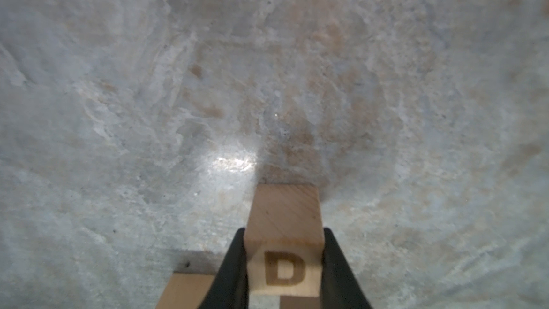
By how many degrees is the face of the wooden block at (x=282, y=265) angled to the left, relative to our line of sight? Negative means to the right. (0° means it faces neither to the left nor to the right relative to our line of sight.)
7
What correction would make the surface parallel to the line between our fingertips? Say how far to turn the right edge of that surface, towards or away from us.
Turn it 2 degrees away from us
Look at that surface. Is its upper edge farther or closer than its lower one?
Closer
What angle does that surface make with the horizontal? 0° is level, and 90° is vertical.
1 degree
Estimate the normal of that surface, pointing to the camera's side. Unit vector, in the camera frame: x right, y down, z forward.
(-0.11, 0.50, -0.86)
